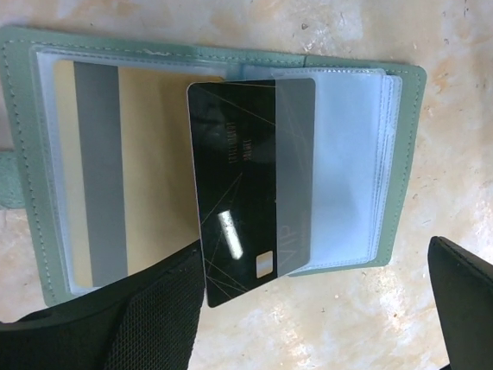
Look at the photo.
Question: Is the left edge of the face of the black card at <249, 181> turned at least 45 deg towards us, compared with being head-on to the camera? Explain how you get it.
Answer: Normal (right, down, forward): x=0.52, y=0.26, z=-0.82
Result: no

